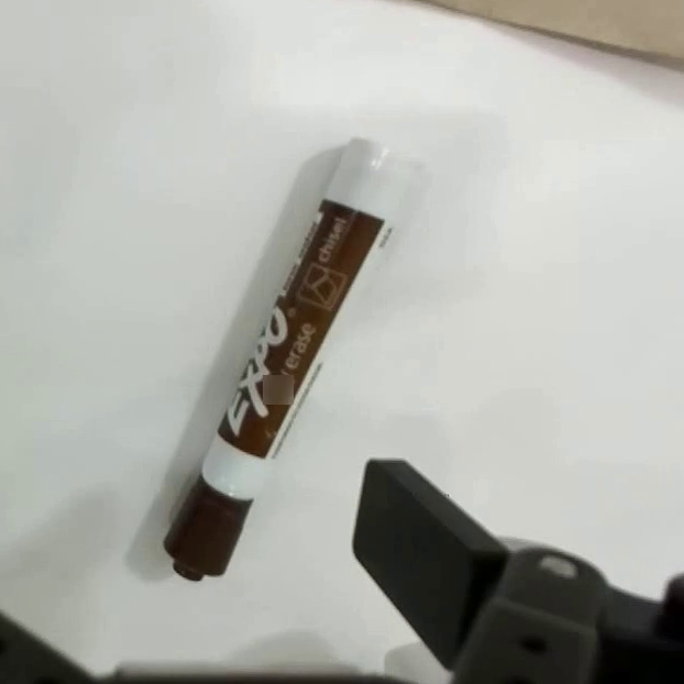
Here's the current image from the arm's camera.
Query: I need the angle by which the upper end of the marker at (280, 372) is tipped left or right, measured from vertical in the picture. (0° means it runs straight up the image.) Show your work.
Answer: Ends: upper (385, 146); lower (184, 577)
Result: 25° right.
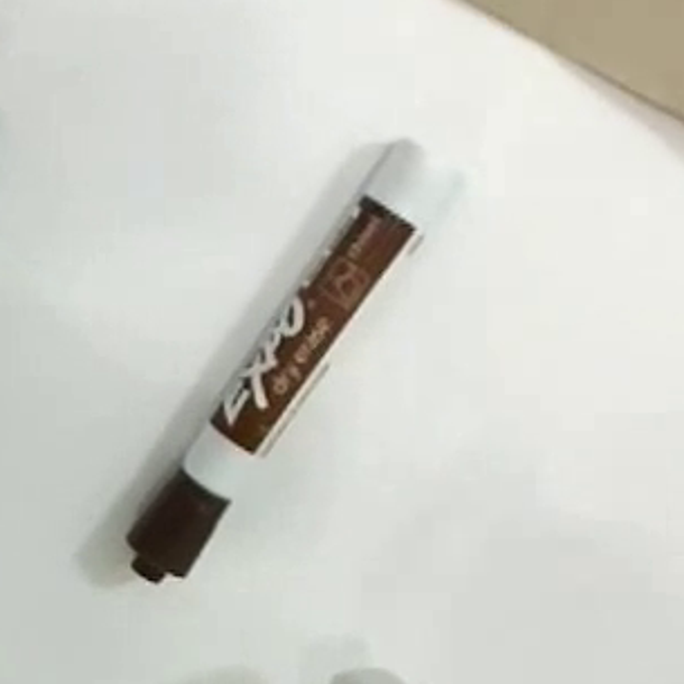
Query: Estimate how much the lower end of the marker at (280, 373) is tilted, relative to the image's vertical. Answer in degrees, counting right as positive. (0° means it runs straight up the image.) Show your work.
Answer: Ends: lower (141, 577); upper (429, 153)
Result: -34
